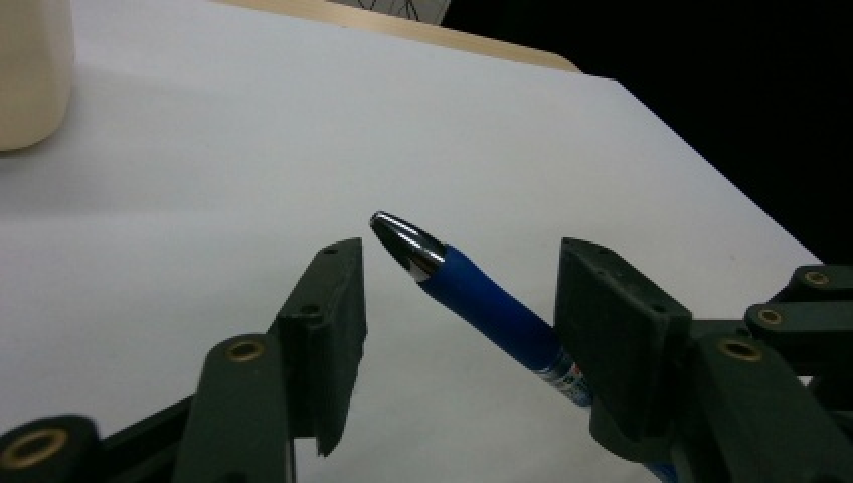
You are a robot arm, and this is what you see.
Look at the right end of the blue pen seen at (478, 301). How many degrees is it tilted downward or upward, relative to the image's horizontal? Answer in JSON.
{"direction": "down", "degrees": 39}
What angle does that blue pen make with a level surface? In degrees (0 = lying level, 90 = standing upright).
18 deg
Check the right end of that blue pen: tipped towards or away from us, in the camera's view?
away
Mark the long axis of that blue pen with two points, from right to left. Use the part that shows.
(595, 397) and (373, 215)
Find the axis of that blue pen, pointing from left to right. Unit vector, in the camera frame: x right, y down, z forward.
[0.73, 0.61, 0.30]
